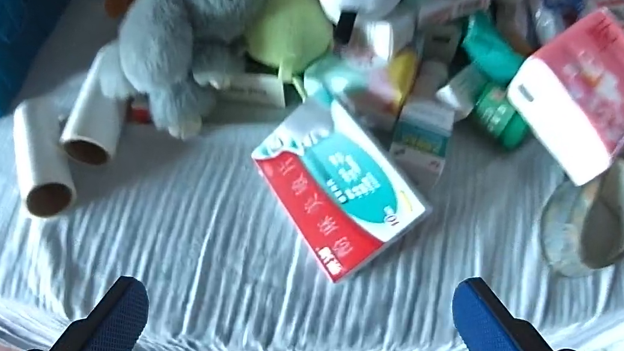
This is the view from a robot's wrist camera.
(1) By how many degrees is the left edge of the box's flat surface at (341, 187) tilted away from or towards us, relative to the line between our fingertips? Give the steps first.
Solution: Normal (right, down, forward): [-0.45, -0.17, -0.87]
Line between the fingertips: [1.00, 0.01, 0.04]
Result: Away by 29°
